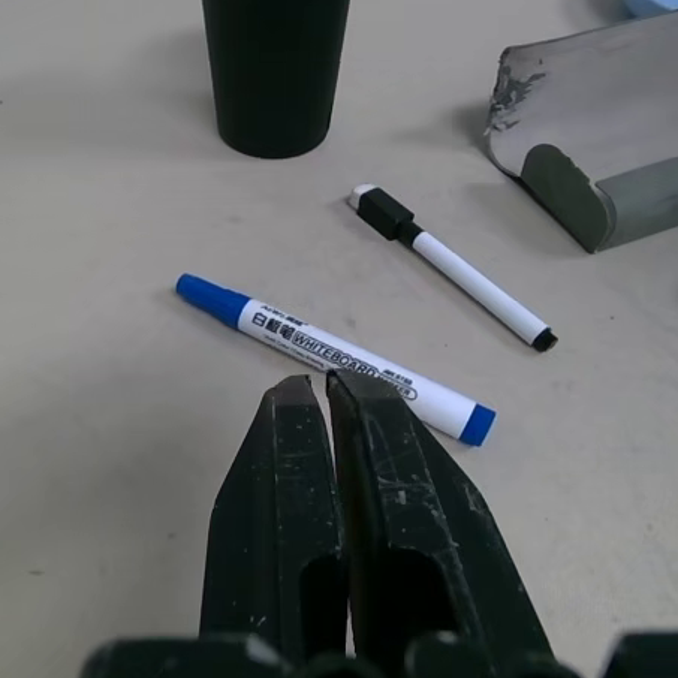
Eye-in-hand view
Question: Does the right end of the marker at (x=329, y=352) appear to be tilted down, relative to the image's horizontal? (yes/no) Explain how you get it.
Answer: Ends: right (x=492, y=424); left (x=177, y=284)
Result: yes

